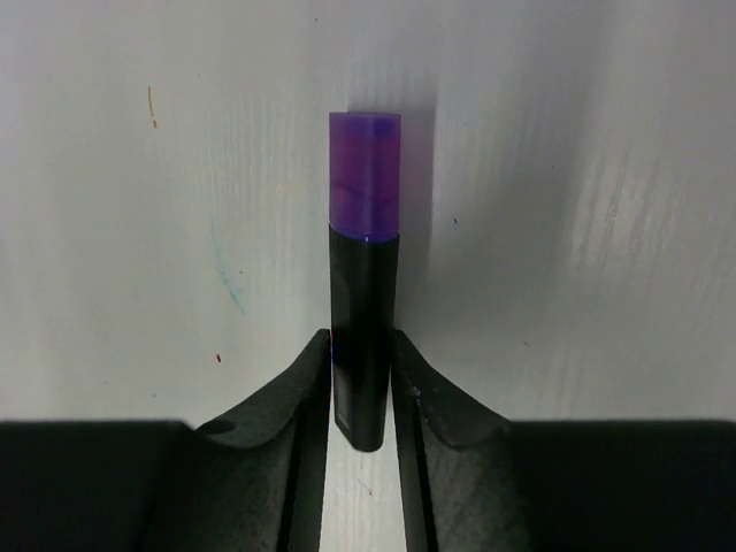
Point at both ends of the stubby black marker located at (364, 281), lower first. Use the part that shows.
(361, 451) and (366, 113)
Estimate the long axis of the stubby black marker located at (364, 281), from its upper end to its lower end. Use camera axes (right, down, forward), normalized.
x=-0.02, y=0.94, z=0.35
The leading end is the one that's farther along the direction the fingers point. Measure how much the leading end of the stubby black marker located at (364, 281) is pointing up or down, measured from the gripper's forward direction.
up by 61°
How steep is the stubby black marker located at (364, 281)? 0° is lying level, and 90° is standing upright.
1°
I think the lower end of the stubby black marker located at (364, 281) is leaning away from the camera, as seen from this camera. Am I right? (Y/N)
Y
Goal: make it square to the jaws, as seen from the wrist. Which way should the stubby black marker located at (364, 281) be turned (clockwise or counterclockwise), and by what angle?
turn it counterclockwise by 1°
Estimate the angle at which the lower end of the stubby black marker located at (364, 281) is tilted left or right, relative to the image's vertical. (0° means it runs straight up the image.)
left by 1°
